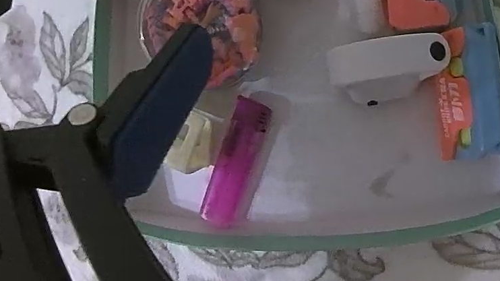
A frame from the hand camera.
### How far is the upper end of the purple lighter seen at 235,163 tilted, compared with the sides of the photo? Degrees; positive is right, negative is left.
20

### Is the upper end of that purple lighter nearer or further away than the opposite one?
Nearer.

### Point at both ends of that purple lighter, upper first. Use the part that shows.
258,101 and 213,224

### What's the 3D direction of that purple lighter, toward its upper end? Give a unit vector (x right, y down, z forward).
[0.36, -0.91, -0.20]

